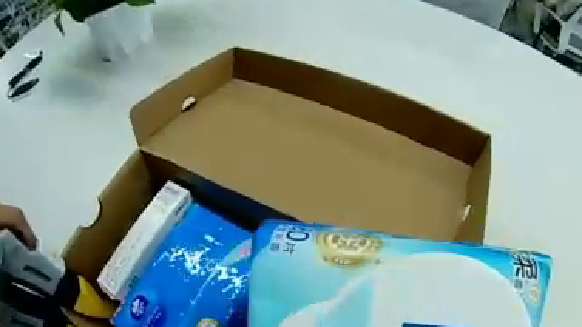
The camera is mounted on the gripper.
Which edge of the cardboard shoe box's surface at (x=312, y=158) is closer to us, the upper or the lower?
Lower.
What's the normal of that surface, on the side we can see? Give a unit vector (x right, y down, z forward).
x=0.05, y=-0.74, z=-0.67
